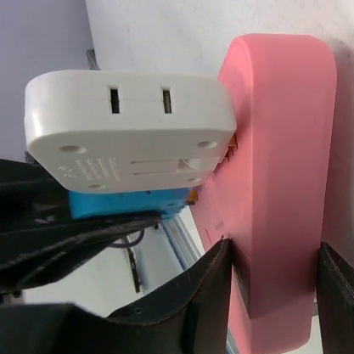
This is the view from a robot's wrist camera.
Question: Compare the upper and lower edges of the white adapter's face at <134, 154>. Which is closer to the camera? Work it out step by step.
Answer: Normal (right, down, forward): [0.12, 0.94, -0.32]
Result: the upper edge

